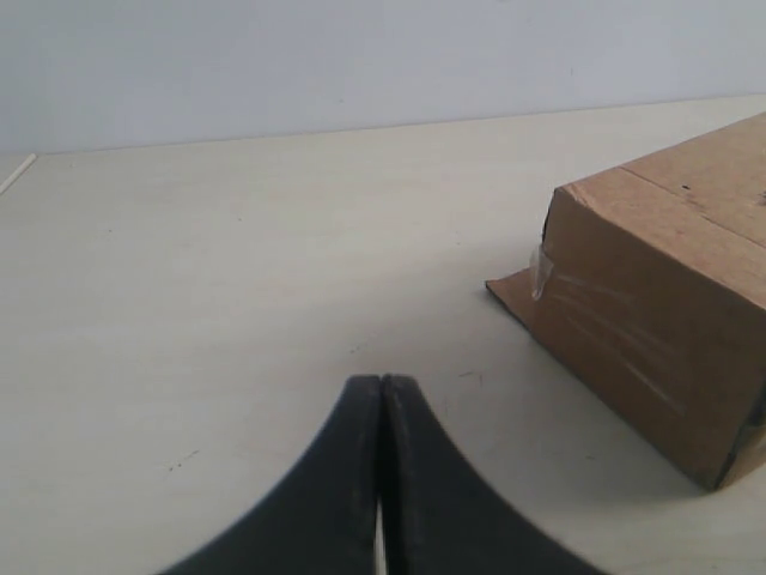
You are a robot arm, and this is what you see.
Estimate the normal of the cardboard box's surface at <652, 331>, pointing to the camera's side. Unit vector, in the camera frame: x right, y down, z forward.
(-0.89, 0.27, -0.37)
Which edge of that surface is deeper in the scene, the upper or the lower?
lower
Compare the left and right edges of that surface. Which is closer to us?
right
